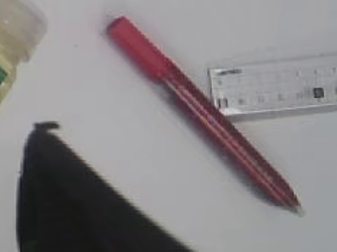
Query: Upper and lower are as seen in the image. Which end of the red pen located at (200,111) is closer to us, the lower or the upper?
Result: the upper end
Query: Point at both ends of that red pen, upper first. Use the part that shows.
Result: (114,20) and (298,216)
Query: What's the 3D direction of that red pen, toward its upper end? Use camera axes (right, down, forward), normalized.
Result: x=-0.60, y=-0.68, z=-0.42
